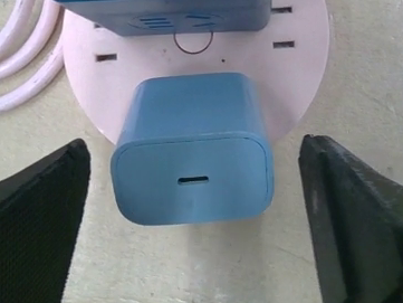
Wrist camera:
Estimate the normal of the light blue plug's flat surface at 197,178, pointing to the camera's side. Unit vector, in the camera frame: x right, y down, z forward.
x=-0.04, y=0.32, z=-0.95
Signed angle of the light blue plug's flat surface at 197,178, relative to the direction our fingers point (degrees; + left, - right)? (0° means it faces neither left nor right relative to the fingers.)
0
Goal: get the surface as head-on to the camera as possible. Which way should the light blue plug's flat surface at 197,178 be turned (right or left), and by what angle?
turn it 3 deg right
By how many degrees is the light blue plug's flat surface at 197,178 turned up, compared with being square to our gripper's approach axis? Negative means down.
39
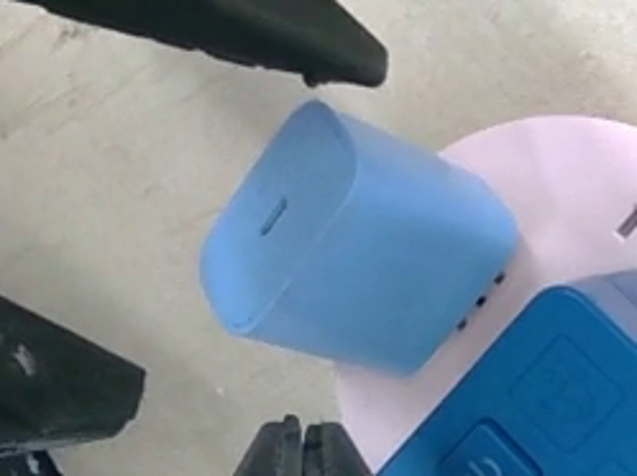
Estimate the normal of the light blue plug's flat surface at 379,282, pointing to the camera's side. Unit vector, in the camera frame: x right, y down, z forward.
x=0.49, y=0.57, z=-0.66
